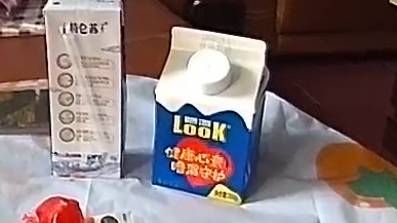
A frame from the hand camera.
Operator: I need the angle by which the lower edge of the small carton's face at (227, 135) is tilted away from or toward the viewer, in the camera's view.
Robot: Away by 26 degrees
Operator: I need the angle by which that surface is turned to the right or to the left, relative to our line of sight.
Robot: Left by 13 degrees
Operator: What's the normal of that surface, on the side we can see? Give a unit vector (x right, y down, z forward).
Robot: (-0.24, 0.39, -0.89)
